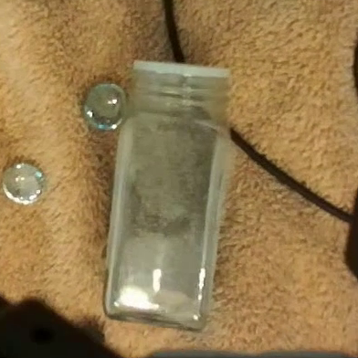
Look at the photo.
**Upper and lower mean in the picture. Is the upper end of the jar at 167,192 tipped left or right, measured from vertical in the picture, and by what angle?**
Right by 6°

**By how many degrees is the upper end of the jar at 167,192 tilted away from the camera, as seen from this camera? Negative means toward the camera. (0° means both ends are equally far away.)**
-13

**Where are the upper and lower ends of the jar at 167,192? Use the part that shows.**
181,63 and 153,324

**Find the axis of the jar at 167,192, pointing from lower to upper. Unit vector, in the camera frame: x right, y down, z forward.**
[0.11, -0.97, -0.19]

